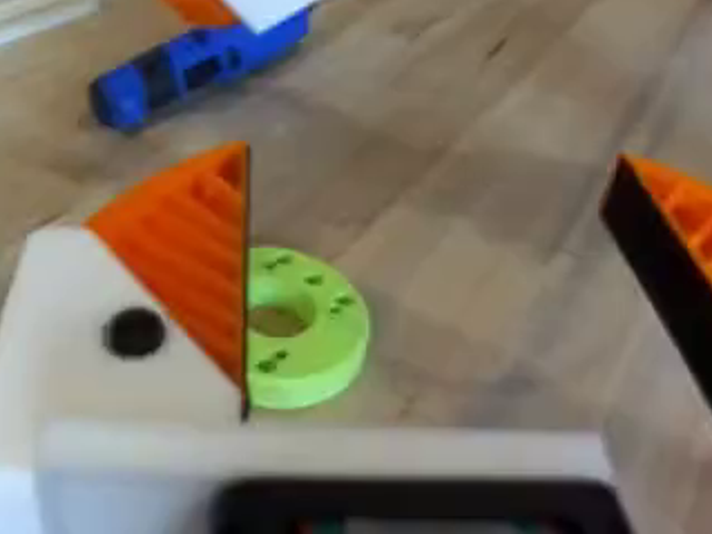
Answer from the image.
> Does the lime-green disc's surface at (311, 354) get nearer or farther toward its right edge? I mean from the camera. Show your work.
Normal (right, down, forward): (0.19, -0.72, -0.67)
Result: farther
